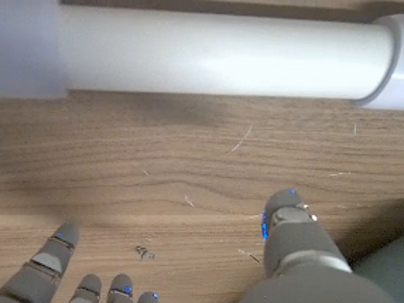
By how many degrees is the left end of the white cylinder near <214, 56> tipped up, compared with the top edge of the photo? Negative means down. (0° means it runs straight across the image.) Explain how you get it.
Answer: Ends: left <60, 50>; right <390, 62>
Result: 2
